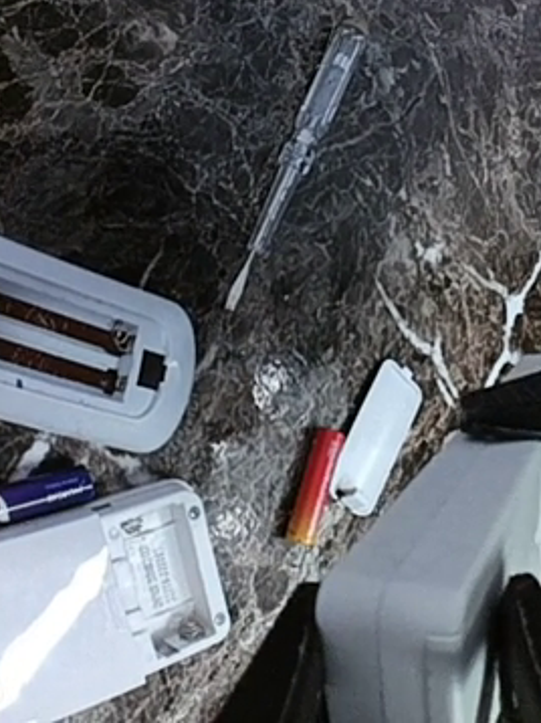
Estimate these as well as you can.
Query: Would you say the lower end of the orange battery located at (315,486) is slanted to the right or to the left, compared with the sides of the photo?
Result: Left
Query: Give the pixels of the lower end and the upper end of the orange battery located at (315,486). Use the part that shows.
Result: (299,544) and (332,429)
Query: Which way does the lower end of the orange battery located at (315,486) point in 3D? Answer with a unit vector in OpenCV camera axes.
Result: (-0.31, 0.92, -0.23)
